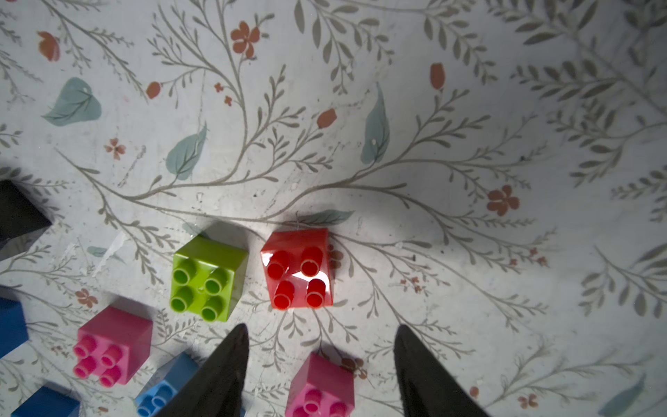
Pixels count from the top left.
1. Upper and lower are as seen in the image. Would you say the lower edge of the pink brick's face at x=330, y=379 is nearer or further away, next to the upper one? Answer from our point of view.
nearer
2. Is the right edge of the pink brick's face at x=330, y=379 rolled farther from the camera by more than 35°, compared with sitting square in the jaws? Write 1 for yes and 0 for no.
0
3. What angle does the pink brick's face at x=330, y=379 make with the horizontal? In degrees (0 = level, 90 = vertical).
90°
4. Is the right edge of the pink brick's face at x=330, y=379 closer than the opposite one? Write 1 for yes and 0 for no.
0
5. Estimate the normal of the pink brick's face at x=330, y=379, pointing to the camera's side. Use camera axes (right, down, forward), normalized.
x=0.47, y=-0.83, z=-0.31
